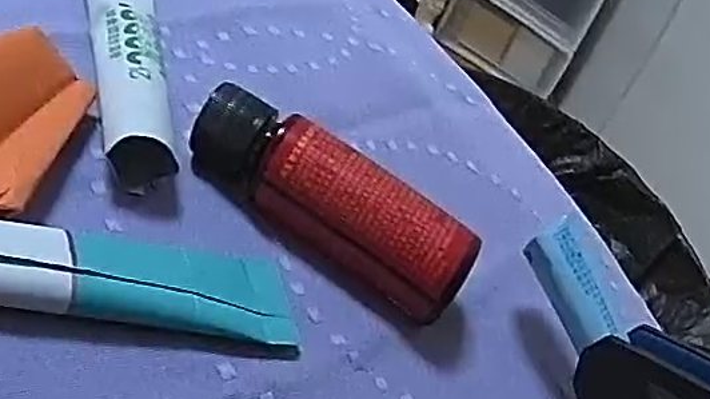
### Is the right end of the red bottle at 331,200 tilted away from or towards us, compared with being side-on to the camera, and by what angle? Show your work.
Ends: right 458,292; left 199,114
Axis, left to right (right, down, forward): x=0.84, y=0.53, z=-0.10
Result: 7° towards us

